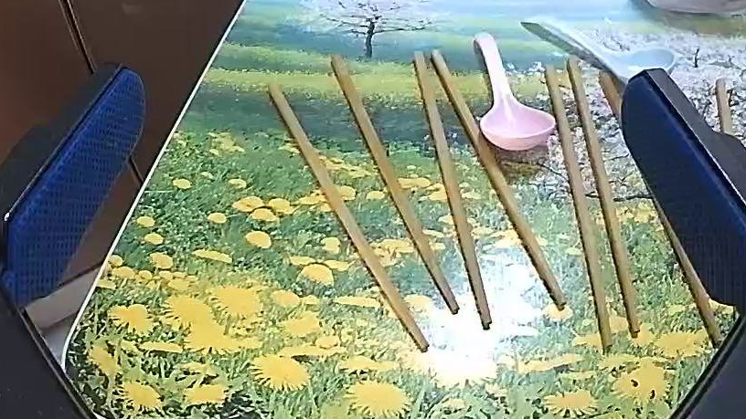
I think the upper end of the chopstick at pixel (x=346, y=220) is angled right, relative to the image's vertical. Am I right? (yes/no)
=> No
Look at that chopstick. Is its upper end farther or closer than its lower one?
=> Farther
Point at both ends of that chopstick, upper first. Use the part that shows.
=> (x=272, y=84) and (x=428, y=349)
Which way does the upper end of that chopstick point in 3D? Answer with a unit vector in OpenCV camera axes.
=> (-0.44, -0.74, 0.51)
